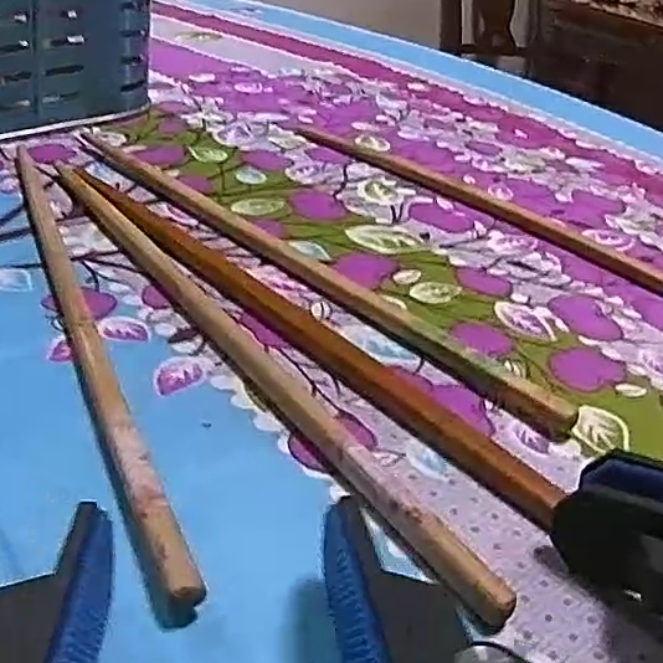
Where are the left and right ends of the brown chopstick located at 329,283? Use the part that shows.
82,140 and 570,432
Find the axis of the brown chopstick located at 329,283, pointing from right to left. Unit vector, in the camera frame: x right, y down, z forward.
(-0.69, -0.45, 0.57)
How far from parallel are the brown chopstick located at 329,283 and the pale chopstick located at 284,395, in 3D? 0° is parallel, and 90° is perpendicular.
8°
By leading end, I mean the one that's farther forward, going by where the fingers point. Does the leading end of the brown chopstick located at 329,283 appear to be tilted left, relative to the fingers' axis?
yep
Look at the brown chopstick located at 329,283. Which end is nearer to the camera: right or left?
right
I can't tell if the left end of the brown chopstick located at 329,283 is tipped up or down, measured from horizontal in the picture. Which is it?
up
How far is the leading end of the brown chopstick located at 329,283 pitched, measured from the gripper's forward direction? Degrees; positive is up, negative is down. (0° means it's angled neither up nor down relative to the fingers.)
17
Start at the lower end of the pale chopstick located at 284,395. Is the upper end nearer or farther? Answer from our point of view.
farther
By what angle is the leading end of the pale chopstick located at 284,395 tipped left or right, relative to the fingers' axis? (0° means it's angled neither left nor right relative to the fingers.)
left by 29°
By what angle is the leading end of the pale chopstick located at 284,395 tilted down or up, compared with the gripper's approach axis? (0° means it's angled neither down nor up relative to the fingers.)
up by 17°
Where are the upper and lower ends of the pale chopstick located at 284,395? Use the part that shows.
60,168 and 506,620
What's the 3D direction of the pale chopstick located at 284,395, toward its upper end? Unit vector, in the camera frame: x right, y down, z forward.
(-0.58, -0.49, 0.65)
